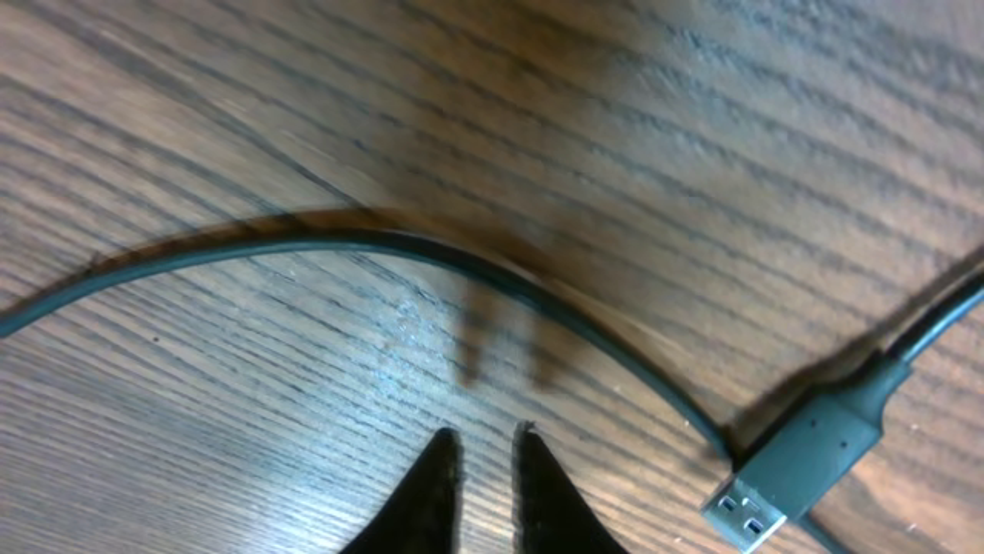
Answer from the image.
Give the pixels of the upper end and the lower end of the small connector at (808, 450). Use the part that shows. (896, 357) and (724, 537)
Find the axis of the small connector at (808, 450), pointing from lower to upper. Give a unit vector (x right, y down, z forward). [0.55, -0.80, -0.23]
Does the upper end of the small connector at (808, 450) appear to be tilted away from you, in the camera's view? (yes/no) No
